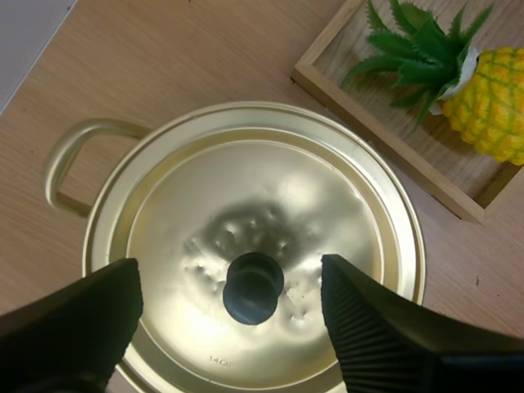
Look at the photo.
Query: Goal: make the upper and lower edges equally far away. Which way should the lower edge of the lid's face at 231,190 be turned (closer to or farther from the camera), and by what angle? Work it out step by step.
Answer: Normal (right, down, forward): x=-0.04, y=0.08, z=-1.00
Result: Turn it 4 degrees closer to the camera.
